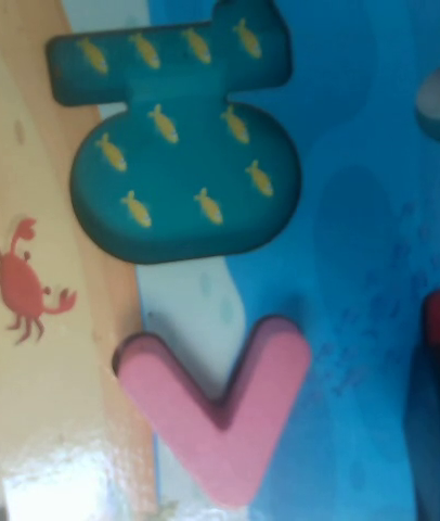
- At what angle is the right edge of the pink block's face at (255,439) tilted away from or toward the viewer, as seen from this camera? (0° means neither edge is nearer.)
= Away by 10 degrees.
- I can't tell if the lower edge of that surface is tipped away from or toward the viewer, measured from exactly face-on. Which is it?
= Away.
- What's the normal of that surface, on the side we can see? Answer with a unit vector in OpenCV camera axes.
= [0.11, 0.17, -0.98]
